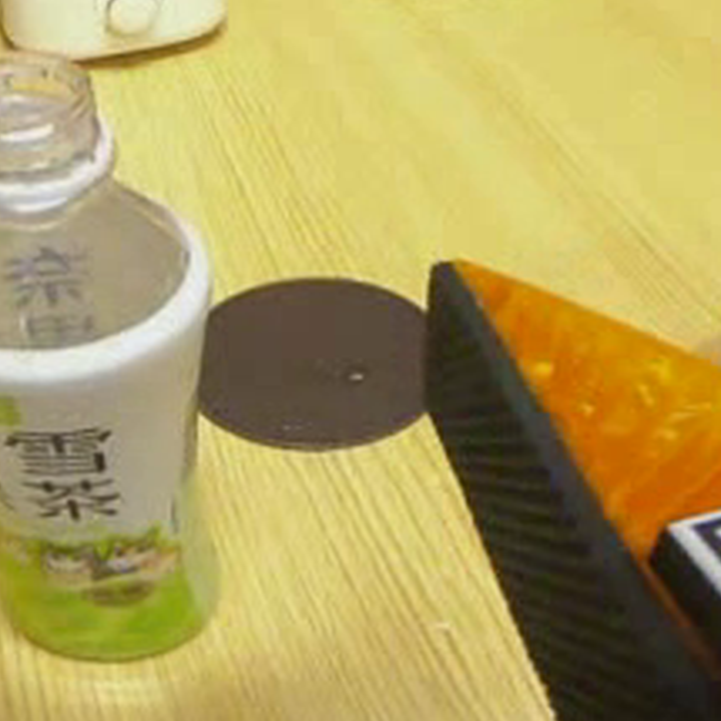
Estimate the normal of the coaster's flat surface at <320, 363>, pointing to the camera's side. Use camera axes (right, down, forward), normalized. [0.05, -0.63, -0.77]
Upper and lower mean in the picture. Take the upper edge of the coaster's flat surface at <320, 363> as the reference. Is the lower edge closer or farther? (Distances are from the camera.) closer
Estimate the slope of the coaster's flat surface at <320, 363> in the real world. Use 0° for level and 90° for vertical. 1°
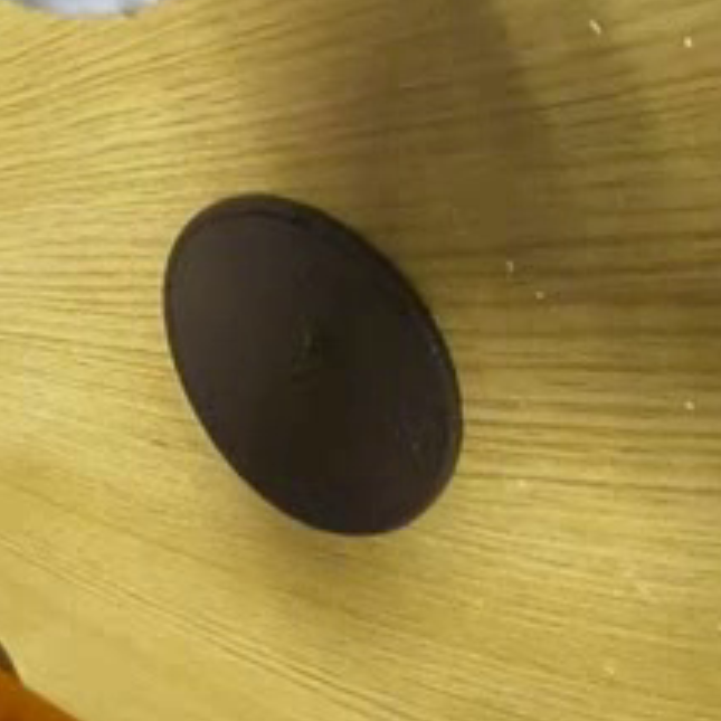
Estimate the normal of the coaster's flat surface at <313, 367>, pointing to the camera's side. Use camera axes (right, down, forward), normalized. [-0.64, 0.46, -0.62]
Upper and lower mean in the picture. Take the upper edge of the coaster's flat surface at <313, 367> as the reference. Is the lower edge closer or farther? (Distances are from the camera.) farther
